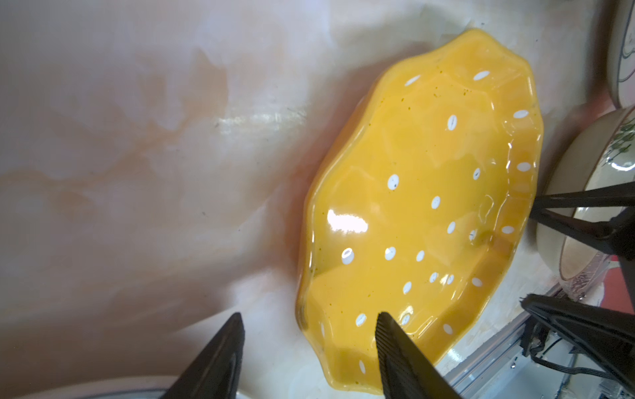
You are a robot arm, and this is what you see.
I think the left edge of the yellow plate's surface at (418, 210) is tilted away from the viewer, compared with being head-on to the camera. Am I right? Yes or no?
no
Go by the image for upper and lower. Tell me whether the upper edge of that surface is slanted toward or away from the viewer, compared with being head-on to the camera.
toward
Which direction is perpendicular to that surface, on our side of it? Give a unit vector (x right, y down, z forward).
x=0.46, y=0.29, z=-0.84
